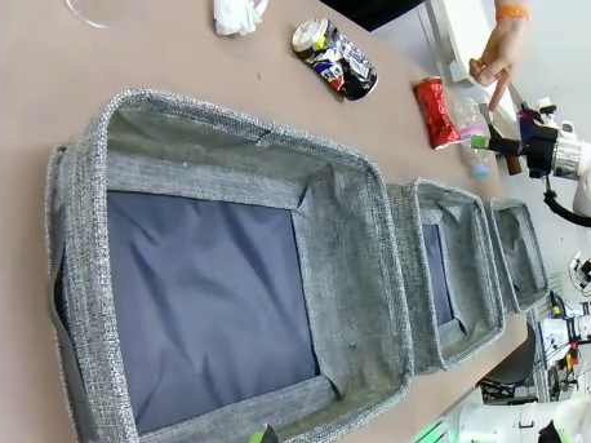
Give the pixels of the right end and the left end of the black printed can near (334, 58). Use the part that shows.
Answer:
(369, 92) and (299, 26)
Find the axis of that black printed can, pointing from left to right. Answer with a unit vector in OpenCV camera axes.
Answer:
x=0.69, y=0.41, z=0.59
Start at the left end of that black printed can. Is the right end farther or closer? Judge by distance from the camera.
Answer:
Farther
